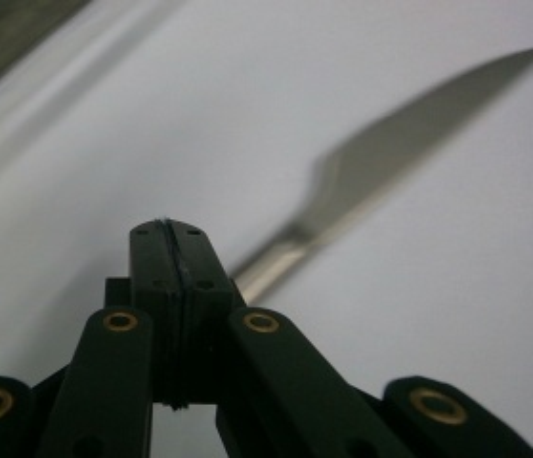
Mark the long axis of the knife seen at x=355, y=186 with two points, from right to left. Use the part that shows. x=517, y=39 and x=240, y=293
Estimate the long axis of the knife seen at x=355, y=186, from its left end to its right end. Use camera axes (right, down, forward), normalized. [0.67, -0.63, 0.39]
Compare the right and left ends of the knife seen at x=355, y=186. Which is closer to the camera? Left.
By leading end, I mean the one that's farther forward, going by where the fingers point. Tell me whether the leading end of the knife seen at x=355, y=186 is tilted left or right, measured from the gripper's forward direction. Right.
